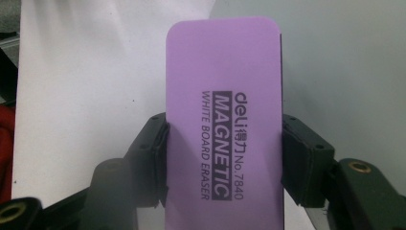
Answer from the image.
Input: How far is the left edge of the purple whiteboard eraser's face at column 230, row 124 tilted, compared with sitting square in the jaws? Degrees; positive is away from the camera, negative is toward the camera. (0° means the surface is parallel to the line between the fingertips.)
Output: 5
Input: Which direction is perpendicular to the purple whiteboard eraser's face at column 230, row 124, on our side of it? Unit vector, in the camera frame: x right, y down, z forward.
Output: [-0.07, -0.01, -1.00]
